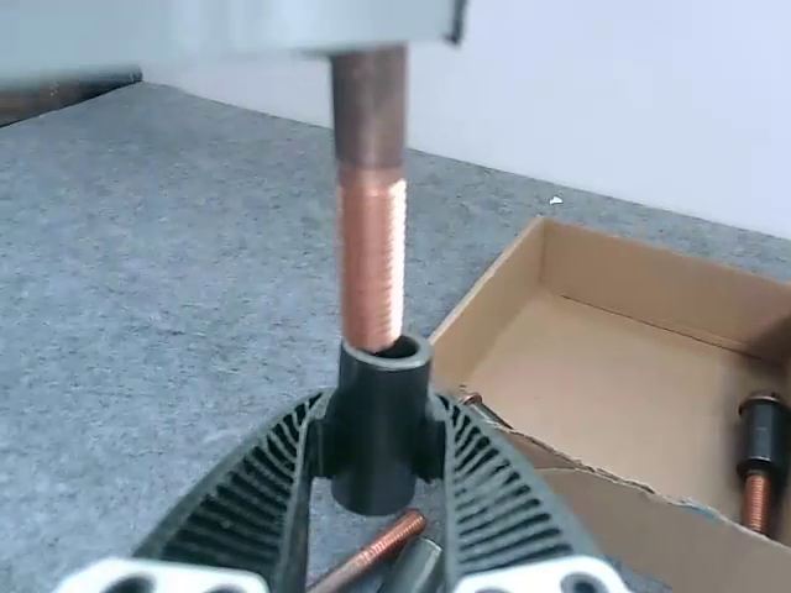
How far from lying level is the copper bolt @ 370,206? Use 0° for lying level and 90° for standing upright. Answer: 87 deg
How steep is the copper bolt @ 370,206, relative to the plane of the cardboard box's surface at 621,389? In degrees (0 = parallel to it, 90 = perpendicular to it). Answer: 87 deg
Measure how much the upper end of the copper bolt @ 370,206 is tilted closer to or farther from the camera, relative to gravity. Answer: farther by 1 deg
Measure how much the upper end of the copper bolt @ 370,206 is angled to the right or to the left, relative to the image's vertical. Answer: left by 1 deg
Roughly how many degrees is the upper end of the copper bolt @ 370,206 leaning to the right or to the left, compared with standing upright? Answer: right by 2 deg
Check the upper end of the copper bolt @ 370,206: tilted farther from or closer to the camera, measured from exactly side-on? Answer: closer
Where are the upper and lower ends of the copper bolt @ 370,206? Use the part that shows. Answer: 367,45 and 373,351
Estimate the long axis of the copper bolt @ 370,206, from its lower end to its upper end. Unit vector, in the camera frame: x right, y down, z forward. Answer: (0.01, -0.82, -0.57)
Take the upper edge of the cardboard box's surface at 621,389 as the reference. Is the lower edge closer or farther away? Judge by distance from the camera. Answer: closer
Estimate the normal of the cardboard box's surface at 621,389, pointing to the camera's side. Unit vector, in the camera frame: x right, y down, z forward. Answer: (-0.01, -0.79, -0.61)
